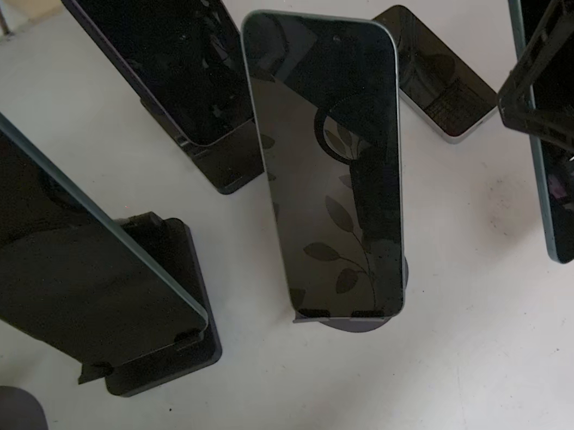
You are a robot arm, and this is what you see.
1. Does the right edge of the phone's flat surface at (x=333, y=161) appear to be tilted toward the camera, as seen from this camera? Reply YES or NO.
YES
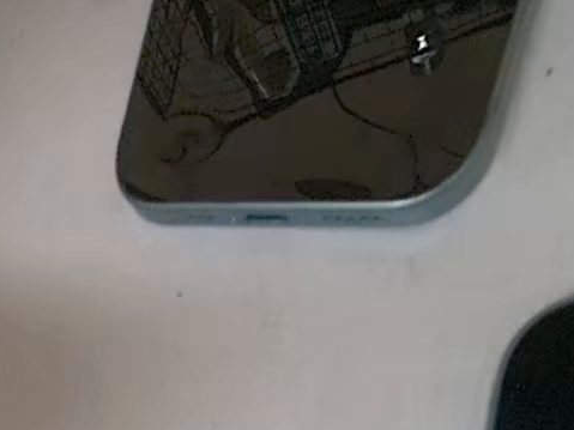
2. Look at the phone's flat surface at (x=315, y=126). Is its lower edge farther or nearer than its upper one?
nearer
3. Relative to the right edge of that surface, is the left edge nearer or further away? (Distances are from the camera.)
further away
